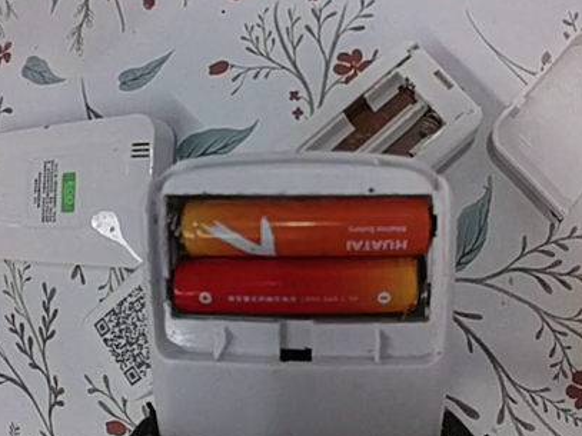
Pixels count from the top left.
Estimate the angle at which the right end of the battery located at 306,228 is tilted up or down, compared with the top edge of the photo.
down by 1°
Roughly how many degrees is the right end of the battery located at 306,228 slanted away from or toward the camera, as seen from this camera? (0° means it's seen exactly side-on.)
toward by 4°
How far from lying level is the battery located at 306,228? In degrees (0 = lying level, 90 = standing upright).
10°
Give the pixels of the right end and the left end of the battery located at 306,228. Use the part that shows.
432,229 and 181,226
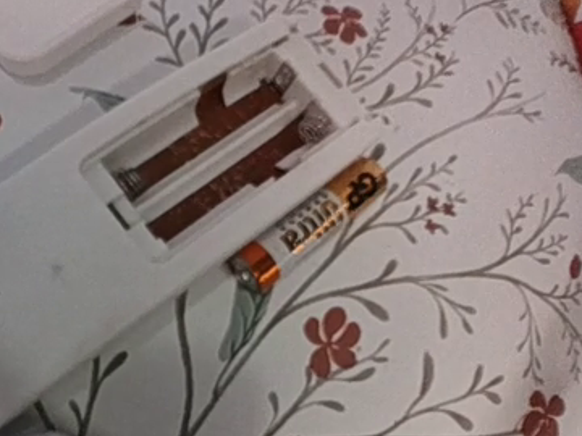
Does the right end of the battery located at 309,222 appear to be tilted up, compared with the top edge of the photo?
yes
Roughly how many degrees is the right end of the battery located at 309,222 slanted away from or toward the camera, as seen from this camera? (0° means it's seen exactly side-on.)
away by 29°
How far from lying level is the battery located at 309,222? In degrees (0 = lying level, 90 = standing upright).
0°
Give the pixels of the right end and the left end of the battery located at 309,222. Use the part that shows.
380,165 and 237,279
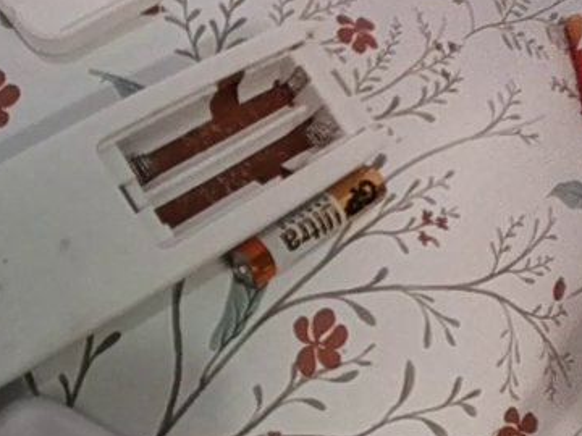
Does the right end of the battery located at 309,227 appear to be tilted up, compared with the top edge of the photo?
yes
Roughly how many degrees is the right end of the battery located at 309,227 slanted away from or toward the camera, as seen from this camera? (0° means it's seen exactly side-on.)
away by 30°
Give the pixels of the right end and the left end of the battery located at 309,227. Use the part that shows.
382,177 and 234,276
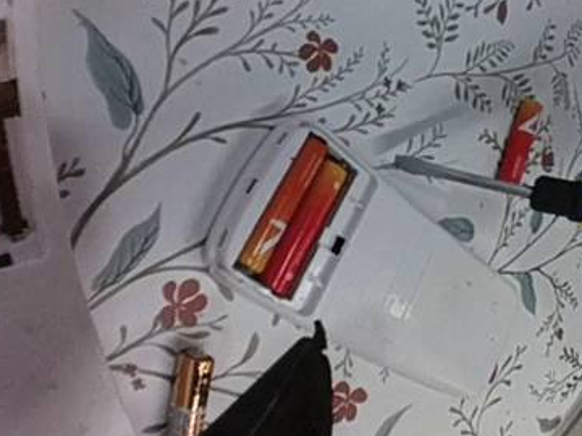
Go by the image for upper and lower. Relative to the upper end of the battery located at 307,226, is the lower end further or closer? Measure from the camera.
closer
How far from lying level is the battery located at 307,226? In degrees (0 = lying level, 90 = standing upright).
1°
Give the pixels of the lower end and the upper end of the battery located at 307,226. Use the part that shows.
272,292 and 343,161
